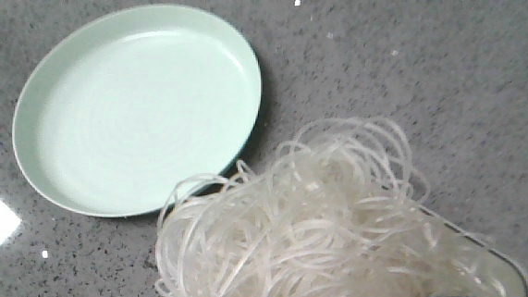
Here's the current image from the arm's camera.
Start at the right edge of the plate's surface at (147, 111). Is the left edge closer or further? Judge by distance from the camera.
further
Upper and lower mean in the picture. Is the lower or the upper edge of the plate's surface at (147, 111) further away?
upper
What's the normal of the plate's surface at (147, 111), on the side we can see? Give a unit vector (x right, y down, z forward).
x=-0.18, y=-0.50, z=-0.85
